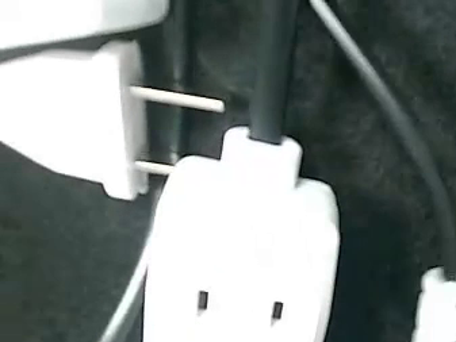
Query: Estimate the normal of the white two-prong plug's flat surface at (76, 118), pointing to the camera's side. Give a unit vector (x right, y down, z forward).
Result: x=-0.30, y=0.34, z=-0.89
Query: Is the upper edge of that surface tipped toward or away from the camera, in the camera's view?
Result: toward
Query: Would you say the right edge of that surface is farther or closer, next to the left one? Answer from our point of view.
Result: closer
